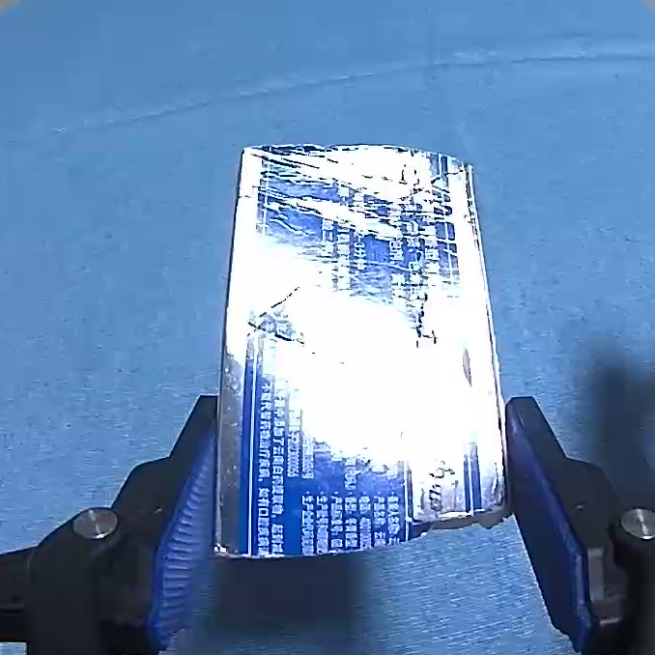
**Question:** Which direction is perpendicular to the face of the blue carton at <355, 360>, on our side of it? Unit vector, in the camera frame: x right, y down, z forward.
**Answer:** (0.06, -0.37, -0.93)

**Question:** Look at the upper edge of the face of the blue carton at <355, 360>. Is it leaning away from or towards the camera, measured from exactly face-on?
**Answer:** away from the camera

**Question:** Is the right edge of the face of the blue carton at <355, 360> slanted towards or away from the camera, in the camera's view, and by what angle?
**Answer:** 6 degrees away from the camera

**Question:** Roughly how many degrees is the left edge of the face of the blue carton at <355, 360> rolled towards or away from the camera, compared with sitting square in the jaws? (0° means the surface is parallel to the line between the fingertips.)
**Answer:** 5 degrees towards the camera

